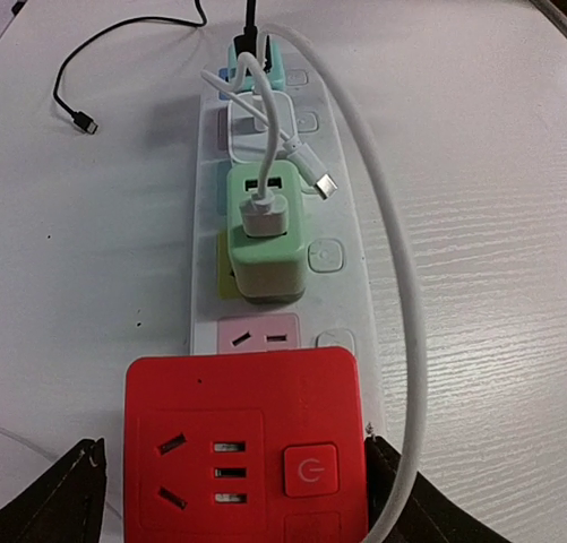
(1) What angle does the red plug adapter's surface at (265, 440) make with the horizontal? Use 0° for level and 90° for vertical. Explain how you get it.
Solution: Normal (right, down, forward): (-0.02, -0.41, -0.91)
Up: (-0.01, -0.41, -0.91)
Result: 0 deg
